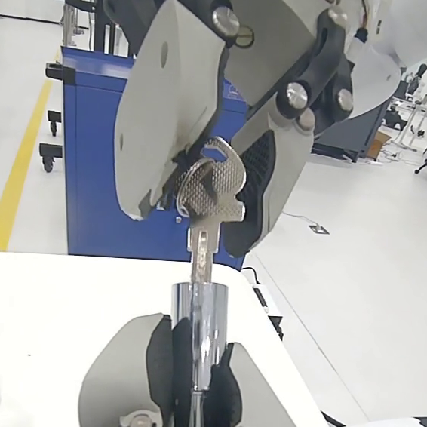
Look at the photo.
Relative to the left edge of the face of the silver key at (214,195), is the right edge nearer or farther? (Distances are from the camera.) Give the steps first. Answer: Normal (right, down, forward): [0.26, 0.28, -0.93]
Result: farther
